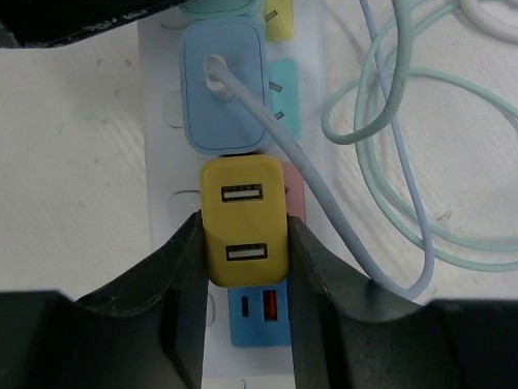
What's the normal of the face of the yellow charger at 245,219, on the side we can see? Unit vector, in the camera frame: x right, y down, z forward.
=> [-0.01, 0.06, -1.00]
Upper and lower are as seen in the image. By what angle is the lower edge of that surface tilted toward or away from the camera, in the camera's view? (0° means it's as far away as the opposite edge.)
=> 7 degrees away
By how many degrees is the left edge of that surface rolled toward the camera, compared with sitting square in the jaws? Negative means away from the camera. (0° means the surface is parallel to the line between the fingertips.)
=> -1
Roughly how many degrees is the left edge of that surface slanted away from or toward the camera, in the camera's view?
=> 2 degrees away
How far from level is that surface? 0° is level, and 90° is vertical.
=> 5 degrees
